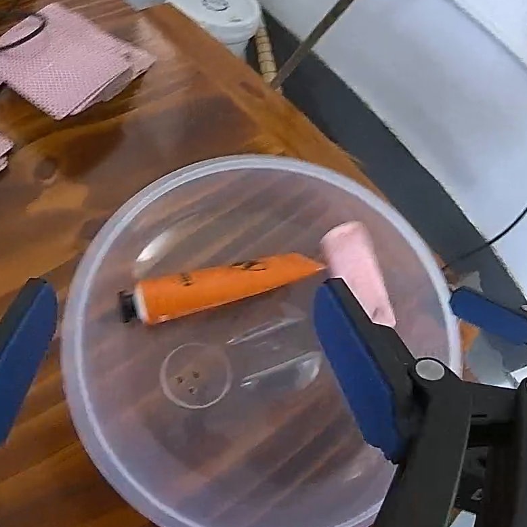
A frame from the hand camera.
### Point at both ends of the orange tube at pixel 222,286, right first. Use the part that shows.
322,258 and 120,309

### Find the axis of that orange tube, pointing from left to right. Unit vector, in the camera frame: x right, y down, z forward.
(0.82, -0.21, 0.53)

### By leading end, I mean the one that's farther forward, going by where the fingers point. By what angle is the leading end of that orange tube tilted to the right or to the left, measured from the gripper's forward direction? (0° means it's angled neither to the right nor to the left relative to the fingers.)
67° to the right

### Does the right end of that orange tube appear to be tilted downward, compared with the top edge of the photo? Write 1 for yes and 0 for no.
0

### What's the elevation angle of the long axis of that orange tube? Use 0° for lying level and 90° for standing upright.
8°

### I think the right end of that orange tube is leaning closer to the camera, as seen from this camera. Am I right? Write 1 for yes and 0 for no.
0

